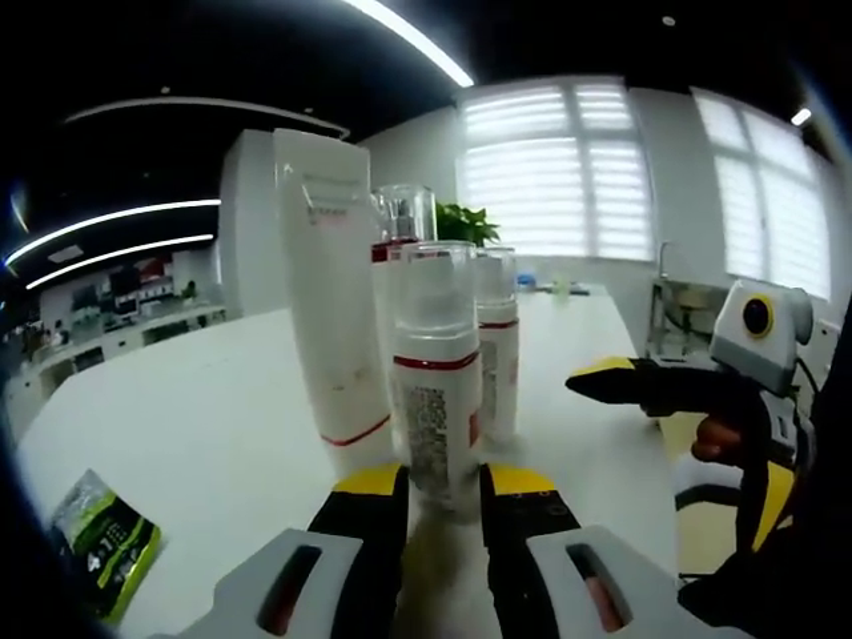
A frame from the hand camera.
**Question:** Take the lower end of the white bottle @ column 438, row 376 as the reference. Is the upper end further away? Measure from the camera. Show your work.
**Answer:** Ends: upper column 434, row 241; lower column 442, row 510
Axis, lower to upper (right, down, forward): (-0.04, -0.98, -0.19)
Result: no

